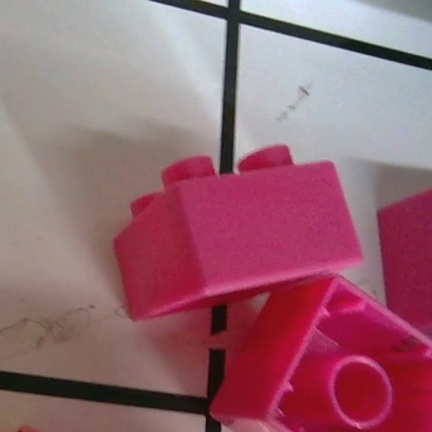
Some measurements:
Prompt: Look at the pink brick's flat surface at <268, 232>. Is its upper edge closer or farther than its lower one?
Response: Farther.

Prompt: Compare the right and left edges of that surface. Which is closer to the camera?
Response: Left.

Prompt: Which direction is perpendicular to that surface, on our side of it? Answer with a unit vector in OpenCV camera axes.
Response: [0.47, -0.33, -0.82]

